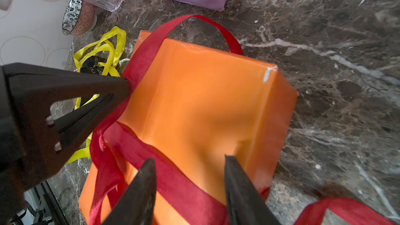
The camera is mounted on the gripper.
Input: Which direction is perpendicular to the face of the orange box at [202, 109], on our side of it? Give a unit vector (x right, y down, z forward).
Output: x=-0.52, y=-0.03, z=-0.85
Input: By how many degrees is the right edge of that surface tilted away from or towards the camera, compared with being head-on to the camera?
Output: Towards by 31°.
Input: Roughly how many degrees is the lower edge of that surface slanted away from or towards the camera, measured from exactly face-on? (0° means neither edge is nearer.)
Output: Towards by 3°.
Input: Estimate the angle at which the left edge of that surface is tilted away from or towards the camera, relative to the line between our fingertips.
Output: Away by 35°.
